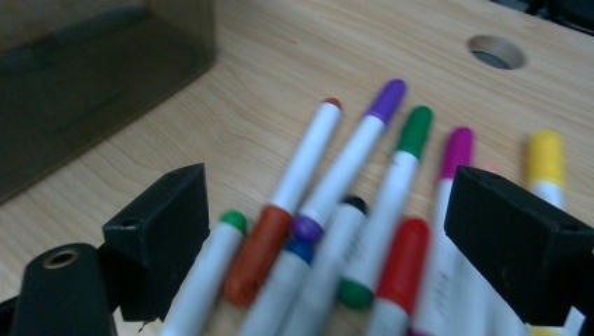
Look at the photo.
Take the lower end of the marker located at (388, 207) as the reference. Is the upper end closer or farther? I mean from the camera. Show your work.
Ends: upper (424, 106); lower (351, 308)
Axis, lower to upper (right, down, forward): x=0.45, y=-0.73, z=0.51
Result: farther
